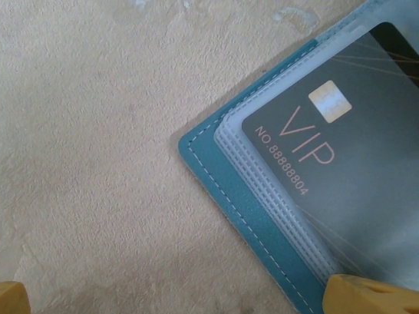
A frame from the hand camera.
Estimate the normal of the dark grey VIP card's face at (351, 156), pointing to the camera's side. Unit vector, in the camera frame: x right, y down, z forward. [-0.03, -0.13, -0.99]
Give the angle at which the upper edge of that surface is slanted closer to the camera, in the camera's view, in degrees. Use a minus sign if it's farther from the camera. -8
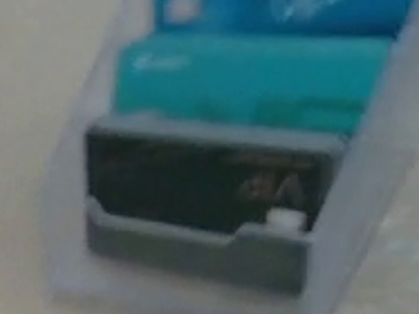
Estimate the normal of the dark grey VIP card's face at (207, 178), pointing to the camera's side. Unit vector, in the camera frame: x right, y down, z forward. [-0.38, 0.20, -0.90]
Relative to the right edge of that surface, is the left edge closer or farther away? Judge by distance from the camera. Farther away.
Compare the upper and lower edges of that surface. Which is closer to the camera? The upper edge.
